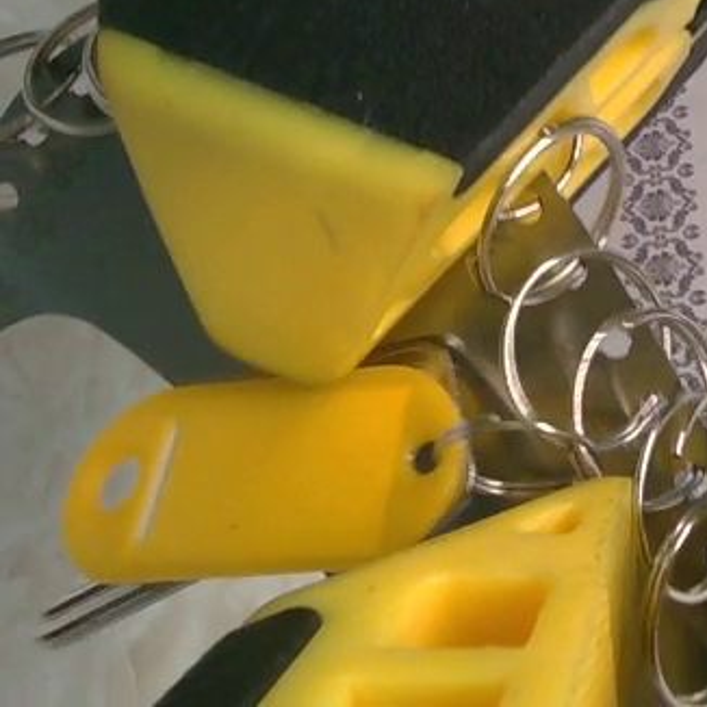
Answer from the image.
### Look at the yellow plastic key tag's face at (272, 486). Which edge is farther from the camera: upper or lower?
upper

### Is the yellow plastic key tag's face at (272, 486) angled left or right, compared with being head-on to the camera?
left

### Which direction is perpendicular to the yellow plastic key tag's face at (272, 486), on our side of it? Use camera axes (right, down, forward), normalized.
(-0.45, -0.30, -0.84)

